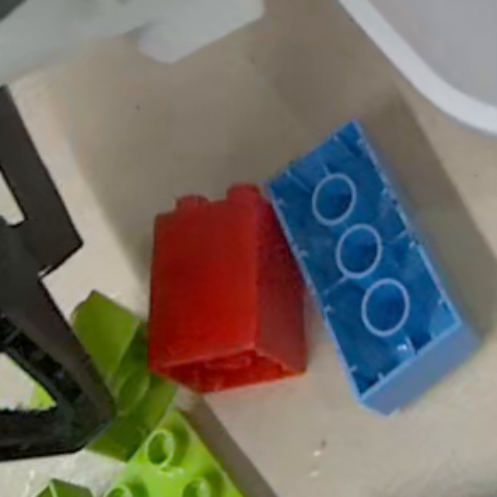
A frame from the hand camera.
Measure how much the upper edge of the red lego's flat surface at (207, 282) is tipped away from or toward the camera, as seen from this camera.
away by 19 degrees
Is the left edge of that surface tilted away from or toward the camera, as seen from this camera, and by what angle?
away by 29 degrees
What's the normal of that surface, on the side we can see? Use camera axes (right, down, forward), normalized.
[-0.45, -0.30, -0.84]
